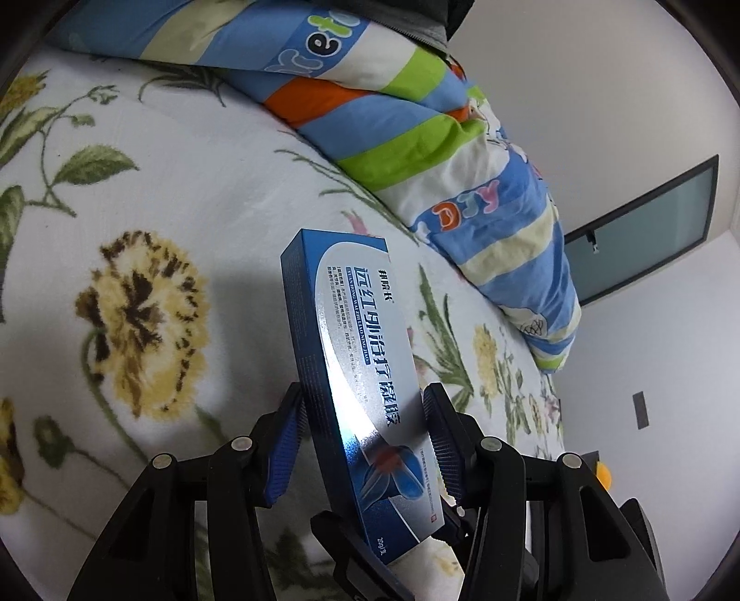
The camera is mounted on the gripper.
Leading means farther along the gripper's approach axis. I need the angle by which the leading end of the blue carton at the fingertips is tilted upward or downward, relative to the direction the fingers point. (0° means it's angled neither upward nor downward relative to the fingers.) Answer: 66 degrees up
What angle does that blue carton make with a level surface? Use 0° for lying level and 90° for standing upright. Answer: 5 degrees
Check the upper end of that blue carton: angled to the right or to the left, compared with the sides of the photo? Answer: Left
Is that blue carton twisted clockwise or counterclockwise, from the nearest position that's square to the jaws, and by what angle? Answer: 15 degrees CCW
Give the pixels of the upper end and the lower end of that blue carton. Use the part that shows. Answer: (322, 225) and (405, 558)
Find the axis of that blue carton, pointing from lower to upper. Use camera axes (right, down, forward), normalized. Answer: [-0.24, -0.95, 0.20]
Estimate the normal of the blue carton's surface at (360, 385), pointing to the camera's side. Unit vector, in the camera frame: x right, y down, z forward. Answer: [0.52, -0.29, -0.80]
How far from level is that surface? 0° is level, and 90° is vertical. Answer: 16 degrees
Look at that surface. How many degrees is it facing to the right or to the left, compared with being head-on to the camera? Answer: 29 degrees right
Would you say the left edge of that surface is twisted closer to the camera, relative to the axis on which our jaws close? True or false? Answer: True
